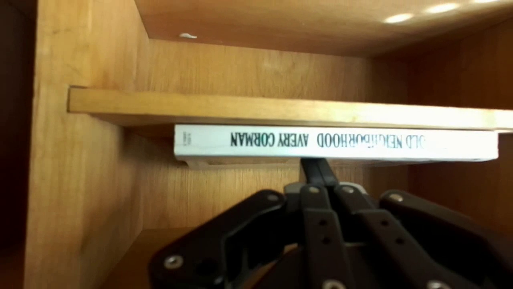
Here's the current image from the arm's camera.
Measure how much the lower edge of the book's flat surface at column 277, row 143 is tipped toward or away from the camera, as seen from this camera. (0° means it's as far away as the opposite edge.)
away by 3°
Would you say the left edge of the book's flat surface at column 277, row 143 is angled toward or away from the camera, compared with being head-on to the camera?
toward
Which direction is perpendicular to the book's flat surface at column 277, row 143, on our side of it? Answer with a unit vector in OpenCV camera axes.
x=0.14, y=0.05, z=-0.99
